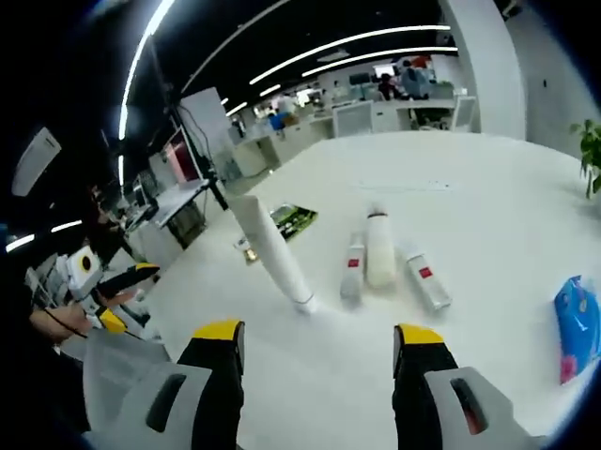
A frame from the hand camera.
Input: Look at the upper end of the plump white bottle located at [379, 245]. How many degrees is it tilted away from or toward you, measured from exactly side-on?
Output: Away by 43°
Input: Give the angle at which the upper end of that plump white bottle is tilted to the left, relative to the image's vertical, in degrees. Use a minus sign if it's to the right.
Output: 4
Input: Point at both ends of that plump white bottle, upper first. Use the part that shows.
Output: [375, 204] and [382, 287]
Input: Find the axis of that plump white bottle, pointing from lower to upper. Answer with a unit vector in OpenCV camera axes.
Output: [0.21, -0.68, 0.71]
